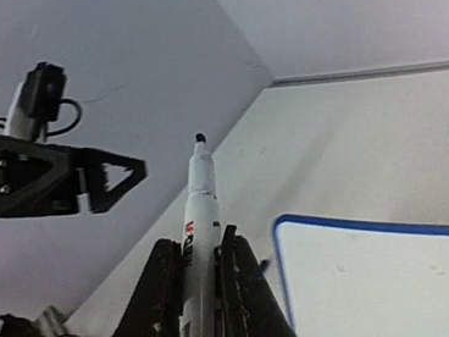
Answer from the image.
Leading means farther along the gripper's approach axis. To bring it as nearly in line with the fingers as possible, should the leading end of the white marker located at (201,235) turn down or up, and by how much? Turn it 7° up
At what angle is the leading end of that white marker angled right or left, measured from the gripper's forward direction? 1° right
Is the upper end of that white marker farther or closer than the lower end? Farther
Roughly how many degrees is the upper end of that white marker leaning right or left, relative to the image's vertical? 1° right
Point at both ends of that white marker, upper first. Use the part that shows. (203,134) and (199,336)
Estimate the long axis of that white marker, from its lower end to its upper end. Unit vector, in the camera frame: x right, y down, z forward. [-0.04, -0.59, 0.80]
